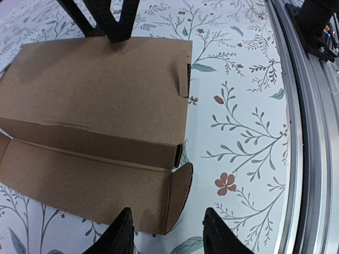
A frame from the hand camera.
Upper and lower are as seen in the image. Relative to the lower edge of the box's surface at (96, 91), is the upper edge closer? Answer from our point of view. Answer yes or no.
no
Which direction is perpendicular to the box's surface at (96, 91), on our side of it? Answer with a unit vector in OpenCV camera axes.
[0.01, -0.42, -0.91]
